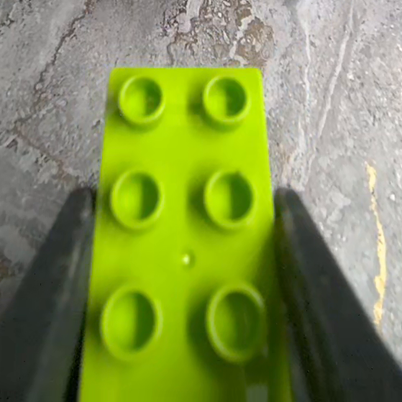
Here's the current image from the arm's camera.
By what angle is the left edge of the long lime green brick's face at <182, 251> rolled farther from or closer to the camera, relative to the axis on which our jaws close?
0°

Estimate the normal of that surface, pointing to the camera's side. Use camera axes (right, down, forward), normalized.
[0.02, -0.20, -0.98]

